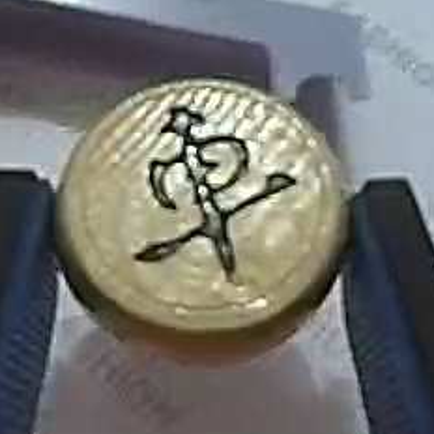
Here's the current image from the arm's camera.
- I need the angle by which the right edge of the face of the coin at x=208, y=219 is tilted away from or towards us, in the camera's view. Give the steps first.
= Normal (right, down, forward): x=0.01, y=-0.30, z=-0.95
Result: 0°
